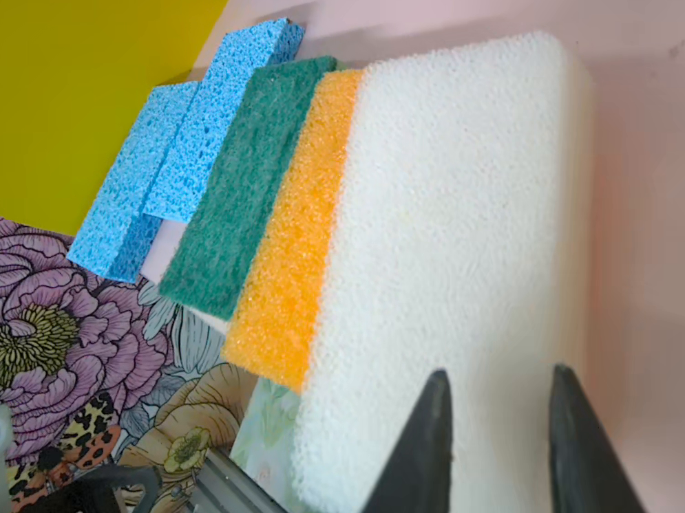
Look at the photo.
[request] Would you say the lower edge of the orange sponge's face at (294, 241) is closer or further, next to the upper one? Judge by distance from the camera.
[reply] closer
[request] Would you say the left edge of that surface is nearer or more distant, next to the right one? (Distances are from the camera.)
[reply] more distant
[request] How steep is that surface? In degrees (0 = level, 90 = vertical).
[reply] 2°
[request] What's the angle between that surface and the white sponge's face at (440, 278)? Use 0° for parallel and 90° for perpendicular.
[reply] 7°
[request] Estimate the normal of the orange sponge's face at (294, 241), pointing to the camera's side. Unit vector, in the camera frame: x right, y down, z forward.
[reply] [-0.74, -0.22, -0.64]
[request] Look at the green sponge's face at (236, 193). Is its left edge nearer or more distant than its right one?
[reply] more distant
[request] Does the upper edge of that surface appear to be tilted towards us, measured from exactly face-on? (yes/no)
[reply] no
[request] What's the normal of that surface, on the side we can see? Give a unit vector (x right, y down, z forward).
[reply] [-0.74, -0.24, -0.63]
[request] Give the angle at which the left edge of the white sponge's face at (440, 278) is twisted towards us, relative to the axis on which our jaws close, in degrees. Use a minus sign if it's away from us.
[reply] -24
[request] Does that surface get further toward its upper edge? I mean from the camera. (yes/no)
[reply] yes
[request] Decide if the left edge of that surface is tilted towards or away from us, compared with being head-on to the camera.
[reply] away
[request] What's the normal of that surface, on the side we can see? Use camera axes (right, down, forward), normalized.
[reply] [-0.65, -0.20, -0.73]
